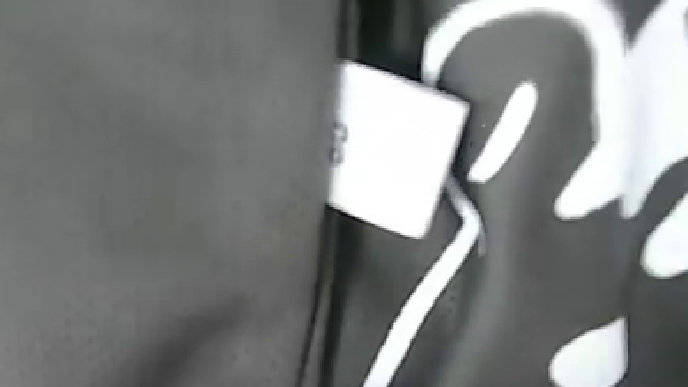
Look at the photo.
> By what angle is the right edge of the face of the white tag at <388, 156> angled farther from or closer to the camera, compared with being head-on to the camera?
farther from the camera by 11°
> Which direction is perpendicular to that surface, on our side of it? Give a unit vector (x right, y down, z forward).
x=0.14, y=0.15, z=-0.98
